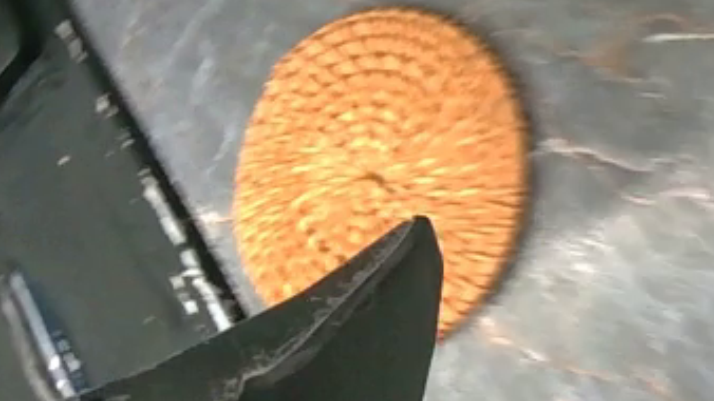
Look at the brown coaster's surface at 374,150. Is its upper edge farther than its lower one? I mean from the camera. Yes
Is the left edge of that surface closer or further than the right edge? Further
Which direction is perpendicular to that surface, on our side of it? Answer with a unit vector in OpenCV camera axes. [-0.60, -0.10, -0.79]
